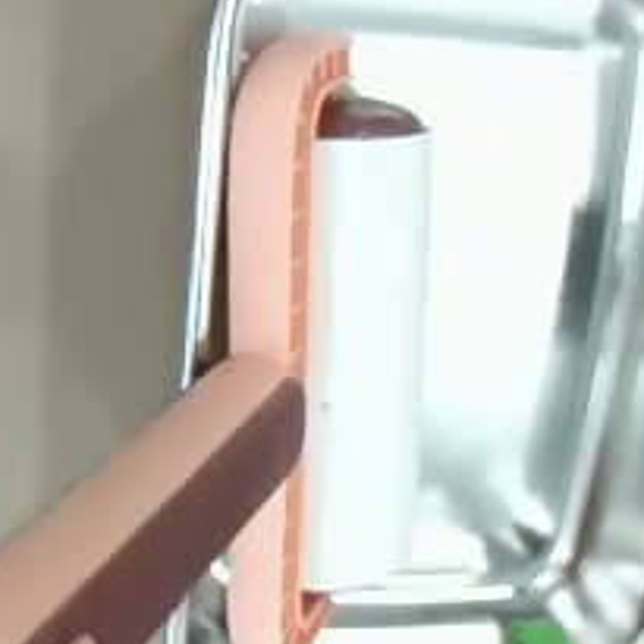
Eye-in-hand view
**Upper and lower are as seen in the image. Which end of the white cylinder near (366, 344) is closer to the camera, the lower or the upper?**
Upper.

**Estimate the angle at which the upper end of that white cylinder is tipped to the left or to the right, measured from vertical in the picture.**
1° right.

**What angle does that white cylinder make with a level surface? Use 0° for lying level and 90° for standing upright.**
1°.

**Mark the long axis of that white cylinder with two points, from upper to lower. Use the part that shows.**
(368, 96) and (358, 593)

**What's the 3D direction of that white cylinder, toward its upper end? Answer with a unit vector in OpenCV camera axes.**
[0.01, -0.95, -0.32]

